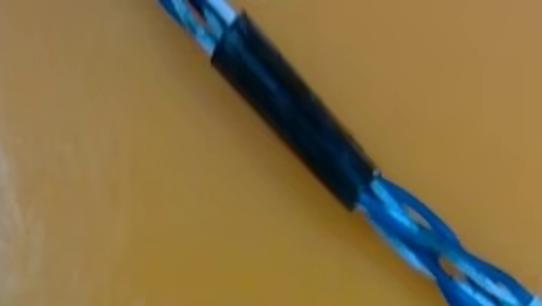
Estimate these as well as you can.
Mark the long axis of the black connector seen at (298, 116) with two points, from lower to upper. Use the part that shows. (366, 192) and (224, 32)
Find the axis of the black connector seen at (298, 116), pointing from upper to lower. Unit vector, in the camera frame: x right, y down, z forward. (0.71, 0.67, -0.21)
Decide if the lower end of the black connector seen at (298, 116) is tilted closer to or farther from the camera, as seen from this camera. closer
